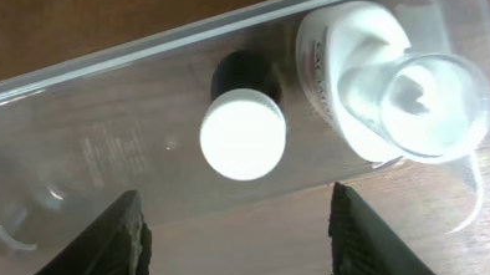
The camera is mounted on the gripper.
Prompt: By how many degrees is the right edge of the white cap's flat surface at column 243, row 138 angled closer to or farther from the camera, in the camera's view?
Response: 2° closer.

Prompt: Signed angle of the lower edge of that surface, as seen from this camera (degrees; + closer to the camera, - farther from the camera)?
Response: -20

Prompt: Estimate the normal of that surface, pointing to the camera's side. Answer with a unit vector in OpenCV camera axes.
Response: x=-0.02, y=0.34, z=-0.94

